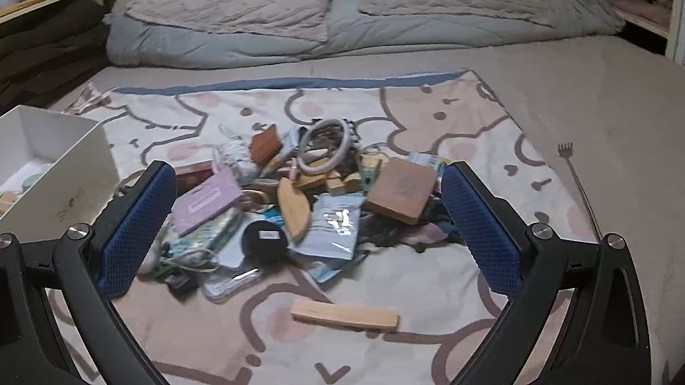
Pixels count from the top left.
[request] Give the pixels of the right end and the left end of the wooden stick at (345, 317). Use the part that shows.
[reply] (399, 321) and (291, 308)
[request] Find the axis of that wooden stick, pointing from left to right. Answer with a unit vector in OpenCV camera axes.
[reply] (0.98, 0.07, -0.18)
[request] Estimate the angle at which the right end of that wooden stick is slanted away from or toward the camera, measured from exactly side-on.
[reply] 7° toward
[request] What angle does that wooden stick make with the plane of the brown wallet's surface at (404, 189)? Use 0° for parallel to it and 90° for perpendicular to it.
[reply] 4°
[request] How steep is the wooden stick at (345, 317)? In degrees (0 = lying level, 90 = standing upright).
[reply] 2°
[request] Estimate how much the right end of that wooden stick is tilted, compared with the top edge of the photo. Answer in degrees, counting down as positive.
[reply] 7
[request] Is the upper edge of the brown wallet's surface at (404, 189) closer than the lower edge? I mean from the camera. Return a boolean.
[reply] false
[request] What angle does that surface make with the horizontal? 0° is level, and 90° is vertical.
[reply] 11°
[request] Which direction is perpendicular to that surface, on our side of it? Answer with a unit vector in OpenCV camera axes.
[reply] (-0.03, -0.57, -0.82)
